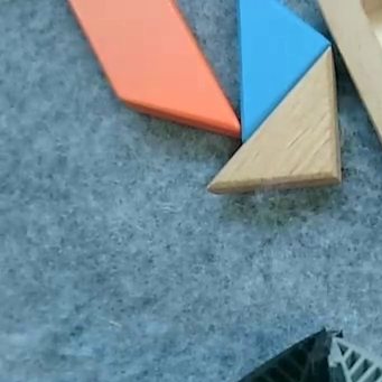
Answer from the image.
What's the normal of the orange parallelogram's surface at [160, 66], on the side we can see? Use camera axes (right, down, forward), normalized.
x=-0.39, y=-0.21, z=-0.90
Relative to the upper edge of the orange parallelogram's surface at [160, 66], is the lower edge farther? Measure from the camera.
No.
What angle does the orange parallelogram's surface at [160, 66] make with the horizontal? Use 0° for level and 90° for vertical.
2°.
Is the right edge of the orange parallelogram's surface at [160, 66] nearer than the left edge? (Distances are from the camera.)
Yes.
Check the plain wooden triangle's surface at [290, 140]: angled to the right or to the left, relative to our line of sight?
To the left.
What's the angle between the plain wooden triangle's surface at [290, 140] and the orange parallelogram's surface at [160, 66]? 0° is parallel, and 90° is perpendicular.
3°.
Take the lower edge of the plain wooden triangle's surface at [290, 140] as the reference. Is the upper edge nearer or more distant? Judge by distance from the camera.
More distant.
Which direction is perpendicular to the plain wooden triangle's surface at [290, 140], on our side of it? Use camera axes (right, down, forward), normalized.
x=-0.42, y=-0.25, z=-0.87
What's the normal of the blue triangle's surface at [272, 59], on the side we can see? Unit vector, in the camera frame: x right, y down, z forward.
x=-0.40, y=-0.20, z=-0.90
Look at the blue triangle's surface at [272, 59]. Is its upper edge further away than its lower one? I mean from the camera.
Yes.
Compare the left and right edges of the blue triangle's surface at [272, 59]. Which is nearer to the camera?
The right edge.
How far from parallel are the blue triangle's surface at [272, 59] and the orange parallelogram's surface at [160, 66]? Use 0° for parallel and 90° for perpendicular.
0°.
